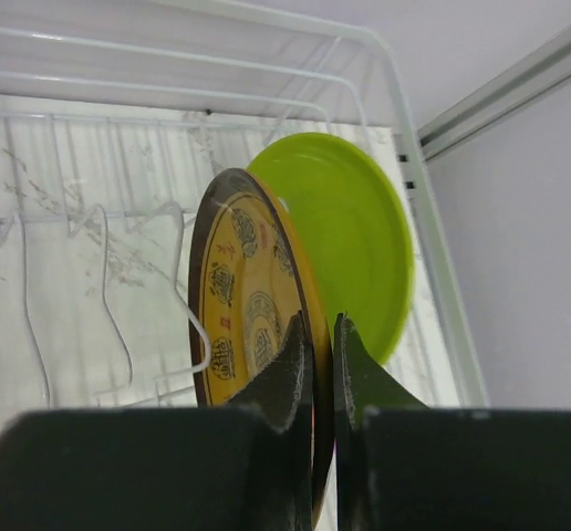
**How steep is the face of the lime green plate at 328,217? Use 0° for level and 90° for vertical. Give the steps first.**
Normal (right, down, forward): x=-0.62, y=0.06, z=-0.78
Up: x=0.46, y=-0.21, z=-0.86
Result: 68 degrees

